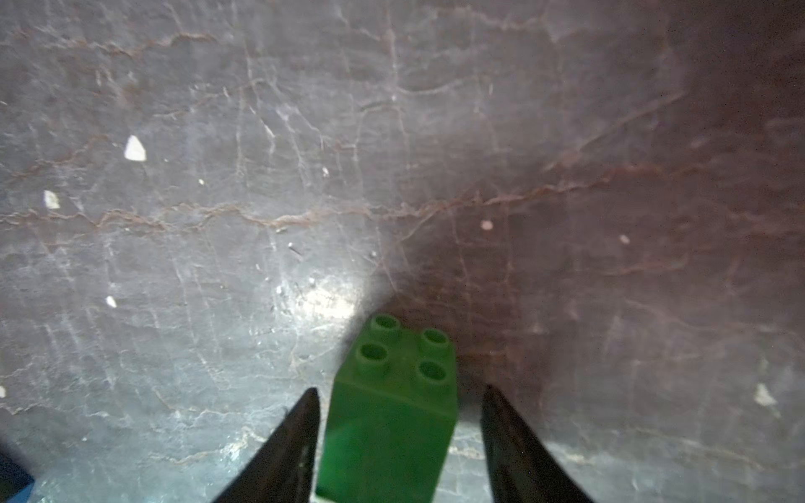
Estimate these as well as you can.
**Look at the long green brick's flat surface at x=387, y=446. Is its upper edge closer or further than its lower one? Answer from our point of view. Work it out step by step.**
Normal (right, down, forward): x=-0.13, y=0.25, z=-0.96
Result: Closer

